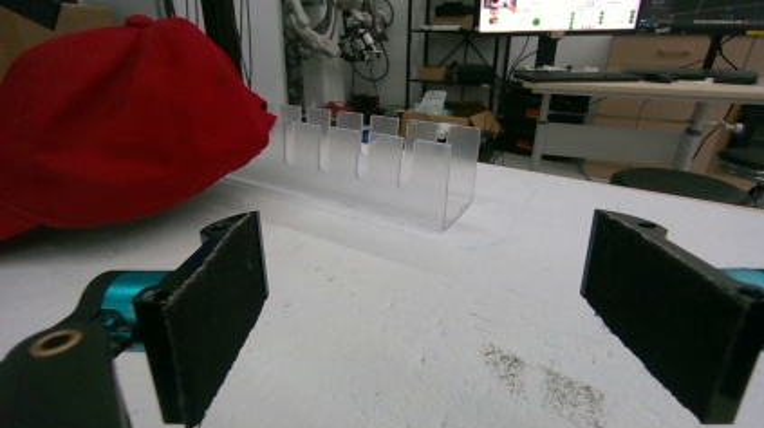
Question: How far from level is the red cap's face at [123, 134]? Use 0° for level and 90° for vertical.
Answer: 74 degrees

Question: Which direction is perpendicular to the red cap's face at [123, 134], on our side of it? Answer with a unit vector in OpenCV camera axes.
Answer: [0.43, 0.11, -0.90]

